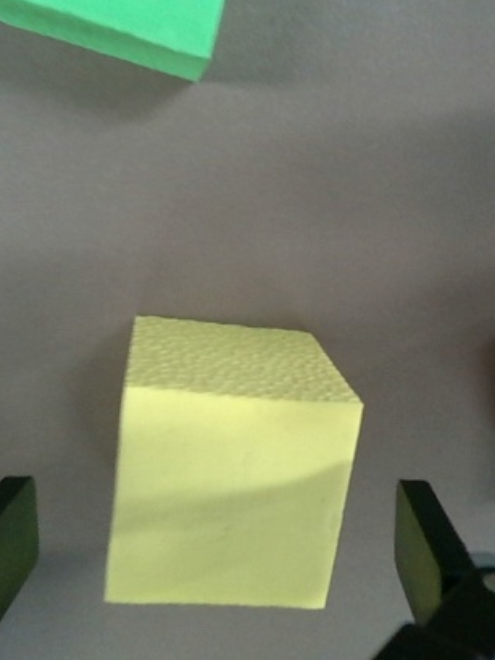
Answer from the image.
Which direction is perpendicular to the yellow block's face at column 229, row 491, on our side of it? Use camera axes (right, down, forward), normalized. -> [0.11, 0.29, -0.95]
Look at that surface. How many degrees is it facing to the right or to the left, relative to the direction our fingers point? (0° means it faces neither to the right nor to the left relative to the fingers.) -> 7° right
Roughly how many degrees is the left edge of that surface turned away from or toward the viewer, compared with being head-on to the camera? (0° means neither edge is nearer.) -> 6° toward
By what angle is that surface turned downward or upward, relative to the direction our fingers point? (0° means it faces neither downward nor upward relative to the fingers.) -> 7° down
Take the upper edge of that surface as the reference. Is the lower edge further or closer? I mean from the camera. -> further
